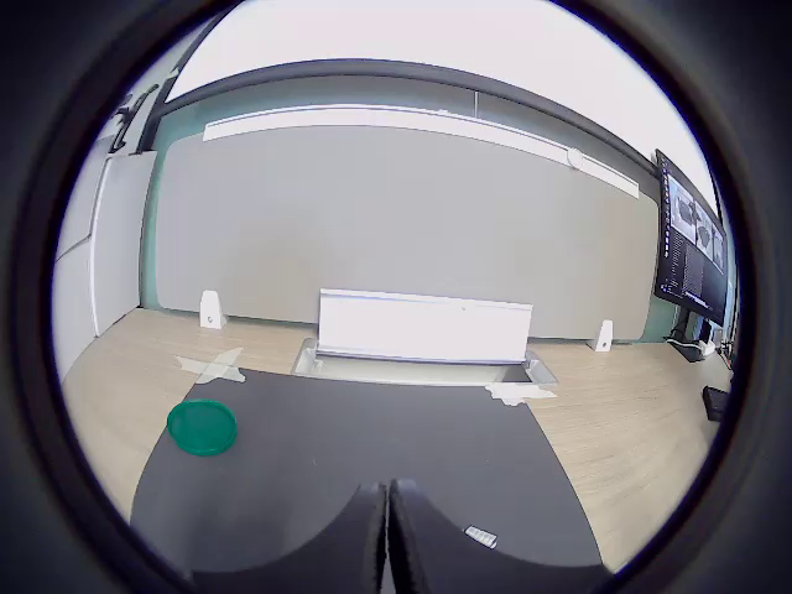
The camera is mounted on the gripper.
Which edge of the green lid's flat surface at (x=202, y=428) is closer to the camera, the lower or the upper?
The lower edge
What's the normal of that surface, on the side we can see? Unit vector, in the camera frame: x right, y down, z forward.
[0.09, -0.94, -0.31]
